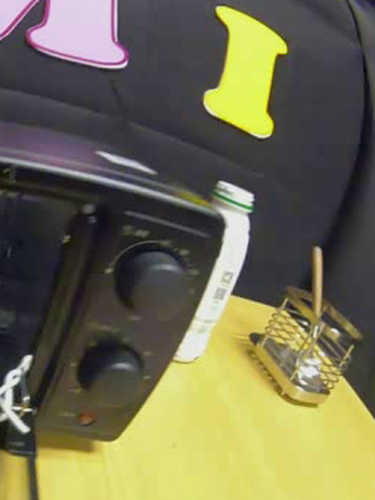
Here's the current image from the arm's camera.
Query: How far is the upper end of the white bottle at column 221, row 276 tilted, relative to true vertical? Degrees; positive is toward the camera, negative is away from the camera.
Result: -5
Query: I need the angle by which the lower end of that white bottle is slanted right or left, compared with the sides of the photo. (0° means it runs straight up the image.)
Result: 18° left
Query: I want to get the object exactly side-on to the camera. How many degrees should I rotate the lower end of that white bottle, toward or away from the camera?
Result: Turn it 12° toward the camera
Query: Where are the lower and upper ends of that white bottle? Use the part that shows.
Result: column 187, row 364 and column 246, row 187
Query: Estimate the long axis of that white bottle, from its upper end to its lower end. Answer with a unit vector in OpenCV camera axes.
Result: x=-0.30, y=0.94, z=0.16
